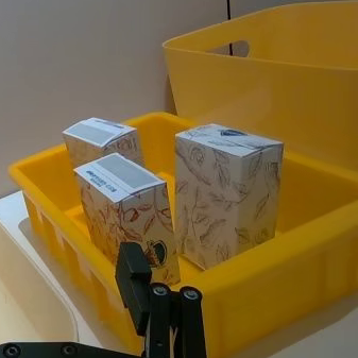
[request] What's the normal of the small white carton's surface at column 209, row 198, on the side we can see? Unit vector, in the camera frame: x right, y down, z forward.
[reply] [-0.77, 0.26, -0.58]
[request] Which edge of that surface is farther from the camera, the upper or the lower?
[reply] lower
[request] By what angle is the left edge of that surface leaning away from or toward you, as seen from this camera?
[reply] 50° away
